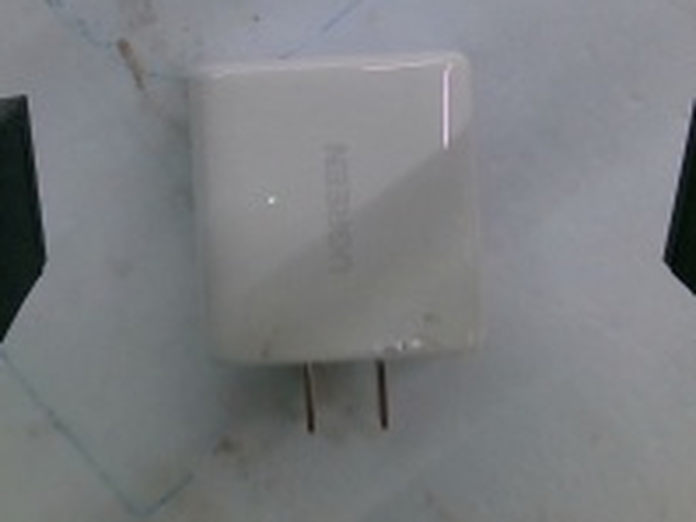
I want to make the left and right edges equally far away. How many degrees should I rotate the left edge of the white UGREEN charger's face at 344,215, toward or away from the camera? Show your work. Normal (right, down, forward): [0.06, 0.15, -0.99]
Result: turn it away from the camera by 3°
